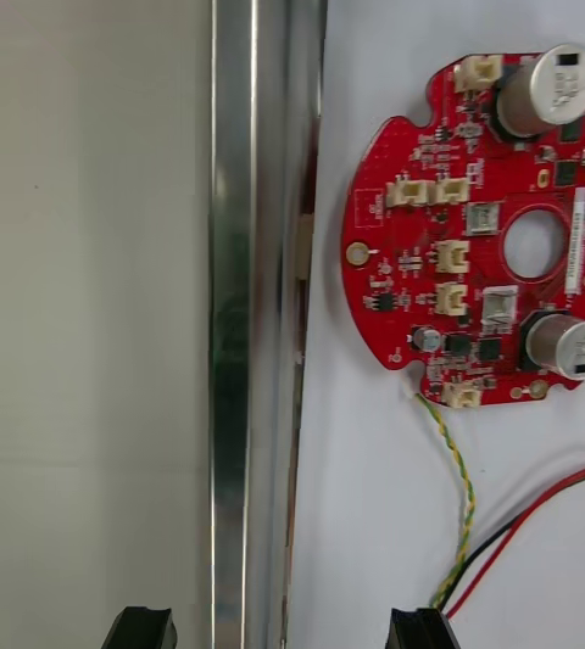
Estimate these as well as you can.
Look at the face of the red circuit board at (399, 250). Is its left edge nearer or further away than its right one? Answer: Nearer.
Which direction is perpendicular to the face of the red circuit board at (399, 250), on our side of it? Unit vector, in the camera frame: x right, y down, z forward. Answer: (0.10, 0.16, -0.98)
